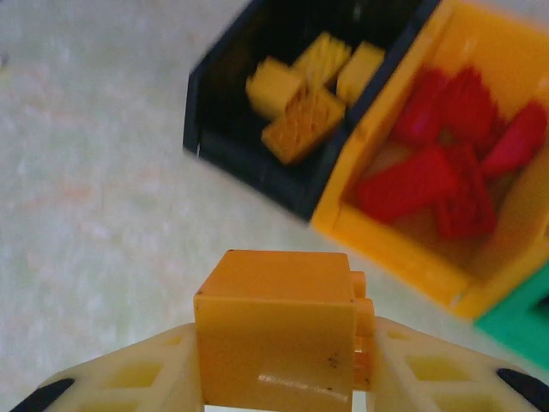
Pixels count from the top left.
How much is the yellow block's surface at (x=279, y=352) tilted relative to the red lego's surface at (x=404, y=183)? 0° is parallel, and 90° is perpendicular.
28°
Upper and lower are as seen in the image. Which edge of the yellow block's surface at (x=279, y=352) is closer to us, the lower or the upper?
Upper
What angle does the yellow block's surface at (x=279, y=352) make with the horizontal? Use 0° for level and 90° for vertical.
30°
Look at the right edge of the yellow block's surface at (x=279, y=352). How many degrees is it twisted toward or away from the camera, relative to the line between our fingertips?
Toward by 7°
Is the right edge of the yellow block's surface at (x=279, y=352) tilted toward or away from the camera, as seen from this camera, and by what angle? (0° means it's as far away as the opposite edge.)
Toward by 8°
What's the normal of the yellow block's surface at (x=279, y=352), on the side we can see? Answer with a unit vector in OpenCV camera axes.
(-0.13, 0.24, -0.96)
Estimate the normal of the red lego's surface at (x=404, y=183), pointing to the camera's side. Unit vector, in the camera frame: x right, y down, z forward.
(-0.43, -0.14, -0.89)
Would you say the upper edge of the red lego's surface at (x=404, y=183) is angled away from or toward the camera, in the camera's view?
Away
